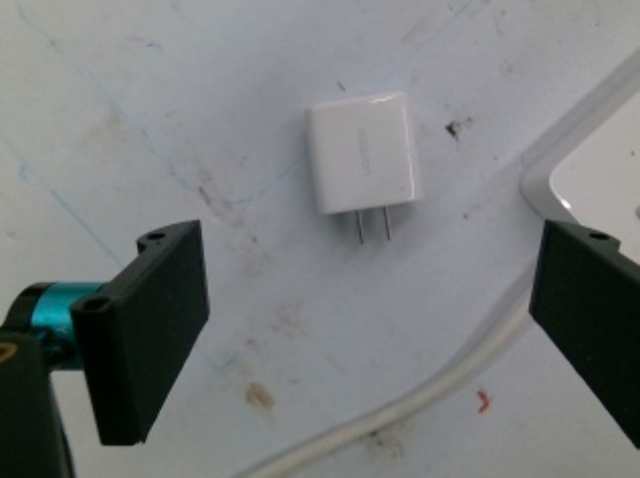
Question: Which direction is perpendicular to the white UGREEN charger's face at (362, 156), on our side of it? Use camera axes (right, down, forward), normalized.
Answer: x=-0.06, y=0.01, z=-1.00

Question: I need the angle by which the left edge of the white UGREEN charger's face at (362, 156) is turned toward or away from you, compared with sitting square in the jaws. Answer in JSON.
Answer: {"direction": "away", "degrees": 2}

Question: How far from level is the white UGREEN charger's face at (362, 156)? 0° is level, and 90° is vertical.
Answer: 1 degree.

